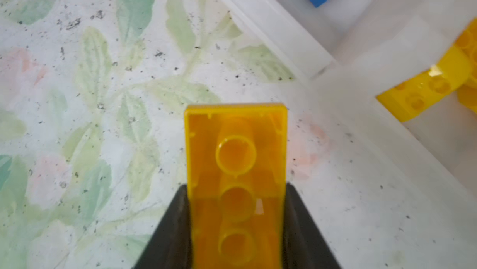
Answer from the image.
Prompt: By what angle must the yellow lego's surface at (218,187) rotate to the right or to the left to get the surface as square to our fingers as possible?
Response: turn it to the left by 1°

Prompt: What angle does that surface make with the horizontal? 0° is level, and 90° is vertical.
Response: 8°

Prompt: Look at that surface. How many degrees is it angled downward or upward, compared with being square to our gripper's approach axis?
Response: upward by 22°

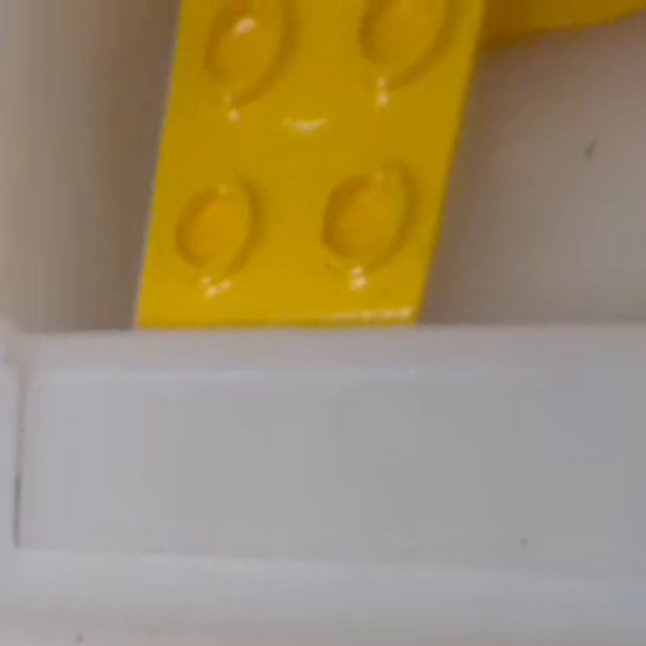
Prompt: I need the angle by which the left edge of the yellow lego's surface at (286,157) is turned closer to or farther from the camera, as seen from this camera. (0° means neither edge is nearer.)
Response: farther from the camera by 7°

